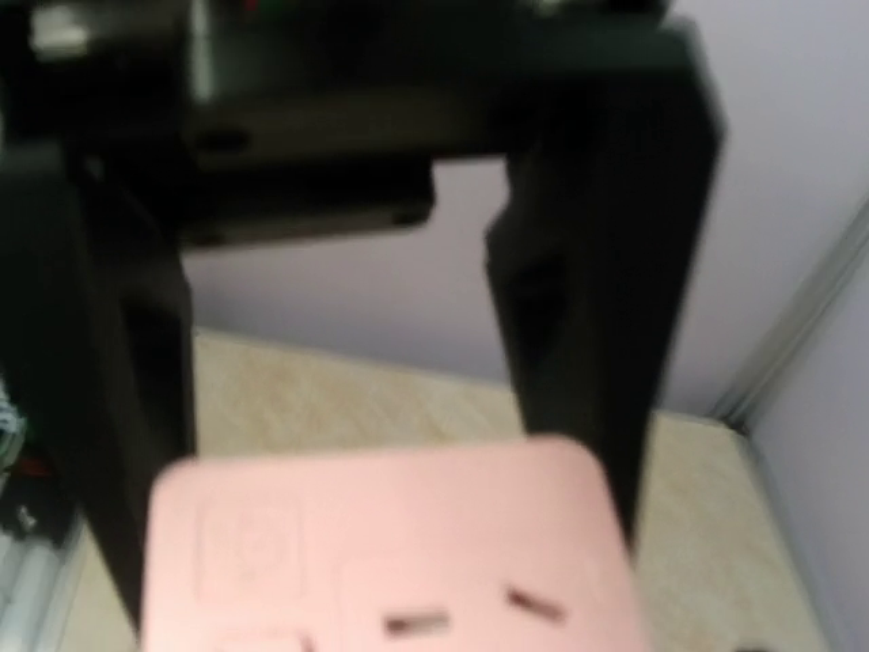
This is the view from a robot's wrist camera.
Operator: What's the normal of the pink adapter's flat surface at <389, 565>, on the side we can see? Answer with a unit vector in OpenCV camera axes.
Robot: x=0.09, y=-0.60, z=-0.80
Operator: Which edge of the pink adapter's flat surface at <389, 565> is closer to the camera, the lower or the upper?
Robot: lower
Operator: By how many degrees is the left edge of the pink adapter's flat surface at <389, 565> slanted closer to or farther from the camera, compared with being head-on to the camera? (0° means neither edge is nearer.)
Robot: closer by 2°
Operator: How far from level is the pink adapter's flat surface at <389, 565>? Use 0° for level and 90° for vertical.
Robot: 18°
